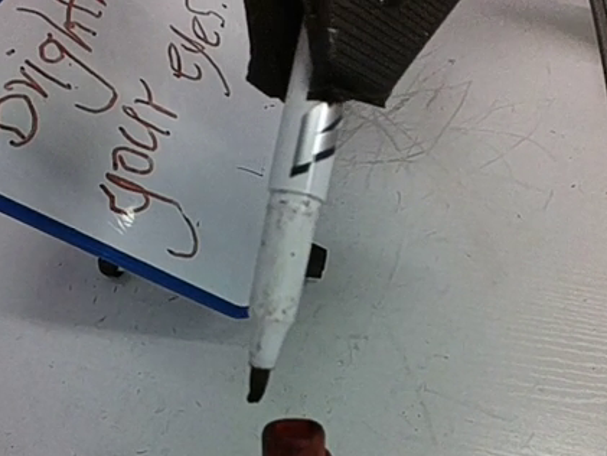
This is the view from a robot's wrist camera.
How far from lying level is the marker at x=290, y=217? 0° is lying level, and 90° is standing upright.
29°

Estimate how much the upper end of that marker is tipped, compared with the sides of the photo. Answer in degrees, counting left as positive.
-10

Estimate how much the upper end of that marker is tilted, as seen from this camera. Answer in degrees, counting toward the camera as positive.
-3

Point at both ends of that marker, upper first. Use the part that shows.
x=325, y=32 and x=258, y=403

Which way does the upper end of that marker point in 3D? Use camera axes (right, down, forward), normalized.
x=0.18, y=-0.98, z=0.03

